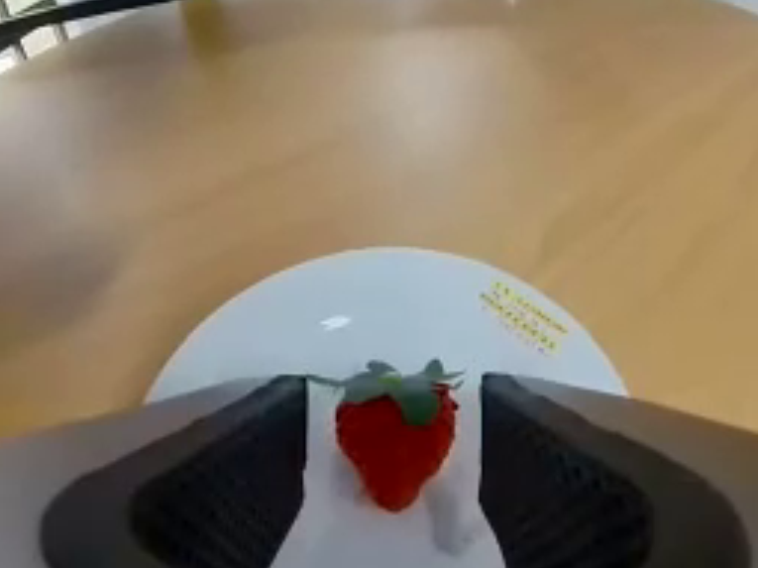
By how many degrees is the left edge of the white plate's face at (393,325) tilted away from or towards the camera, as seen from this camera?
away from the camera by 4°
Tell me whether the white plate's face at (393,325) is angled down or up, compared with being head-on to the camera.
up
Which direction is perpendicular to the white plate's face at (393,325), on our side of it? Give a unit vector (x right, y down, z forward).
x=-0.08, y=-0.60, z=-0.79
